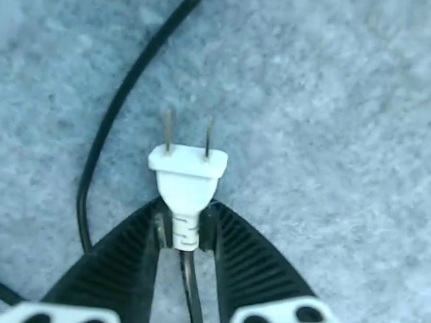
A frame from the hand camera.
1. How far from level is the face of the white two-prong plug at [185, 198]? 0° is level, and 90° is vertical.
11°
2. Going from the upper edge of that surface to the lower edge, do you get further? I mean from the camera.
yes
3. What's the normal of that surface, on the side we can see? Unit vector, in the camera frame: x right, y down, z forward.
(-0.06, 0.50, -0.86)
